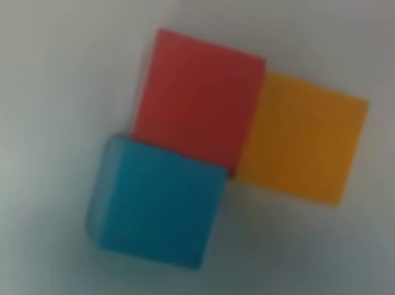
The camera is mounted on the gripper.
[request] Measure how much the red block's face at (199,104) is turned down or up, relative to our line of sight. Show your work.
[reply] Normal (right, down, forward): (0.19, -0.04, -0.98)
Result: 6 degrees up
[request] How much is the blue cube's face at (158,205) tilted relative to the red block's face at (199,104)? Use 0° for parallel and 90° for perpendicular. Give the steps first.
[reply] Normal (right, down, forward): (0.23, 0.01, -0.97)
Other normal: (0.19, -0.04, -0.98)
Result: 3 degrees
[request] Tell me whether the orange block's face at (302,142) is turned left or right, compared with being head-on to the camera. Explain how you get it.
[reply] Normal (right, down, forward): (0.18, -0.02, -0.98)
Result: right
